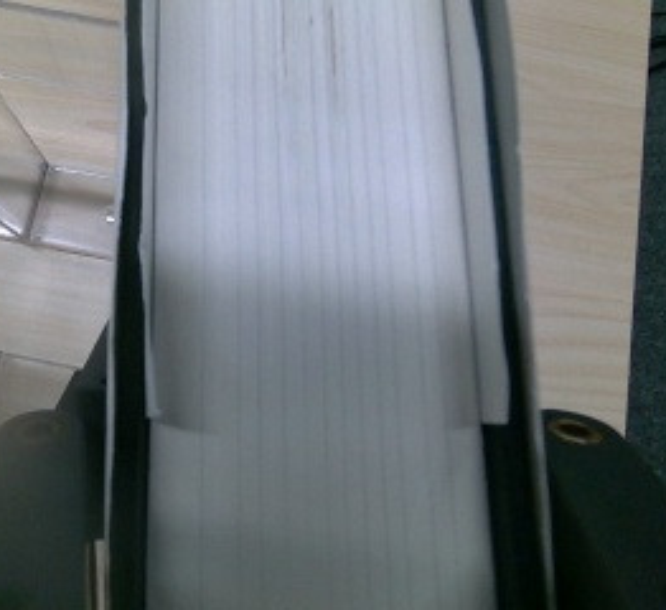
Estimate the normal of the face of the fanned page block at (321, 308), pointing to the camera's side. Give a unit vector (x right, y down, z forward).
x=0.18, y=-0.11, z=-0.98

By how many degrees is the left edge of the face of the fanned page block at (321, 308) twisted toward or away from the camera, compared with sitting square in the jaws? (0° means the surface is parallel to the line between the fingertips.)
2° away

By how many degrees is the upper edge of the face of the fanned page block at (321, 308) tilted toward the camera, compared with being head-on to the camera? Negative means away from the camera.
-6

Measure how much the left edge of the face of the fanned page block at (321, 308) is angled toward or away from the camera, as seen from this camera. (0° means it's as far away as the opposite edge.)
9° toward

